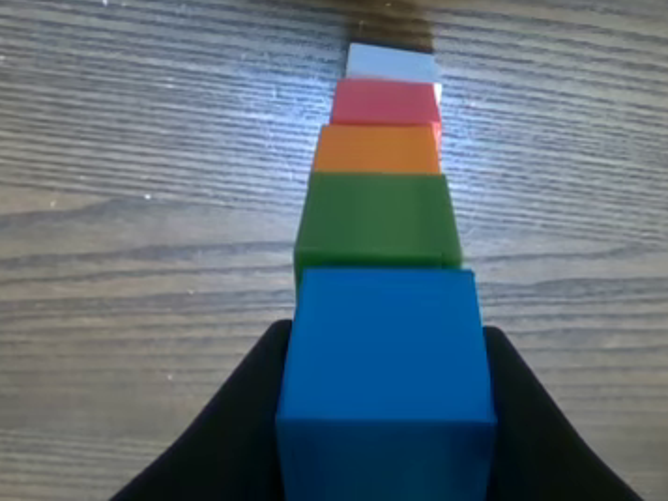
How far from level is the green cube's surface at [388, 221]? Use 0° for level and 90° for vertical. 83°
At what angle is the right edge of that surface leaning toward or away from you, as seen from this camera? toward by 2°
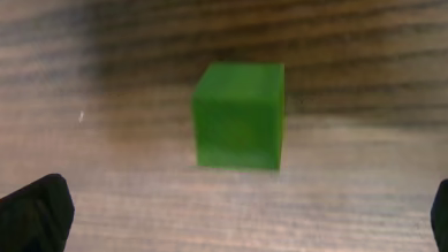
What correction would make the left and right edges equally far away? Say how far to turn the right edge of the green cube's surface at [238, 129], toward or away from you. turn it away from me by 11°
